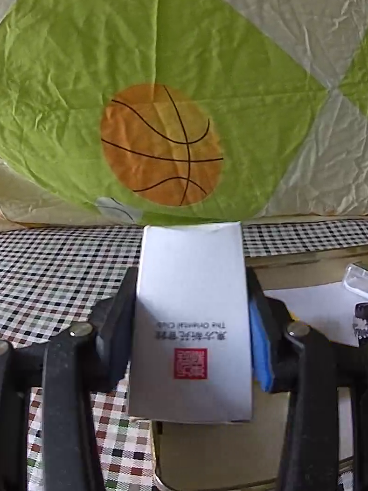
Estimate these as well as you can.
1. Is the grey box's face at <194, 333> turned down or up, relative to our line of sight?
up
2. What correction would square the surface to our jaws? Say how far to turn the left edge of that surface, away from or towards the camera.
turn it 1° towards the camera
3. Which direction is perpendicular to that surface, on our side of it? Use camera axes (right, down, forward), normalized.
[-0.02, -0.51, -0.86]
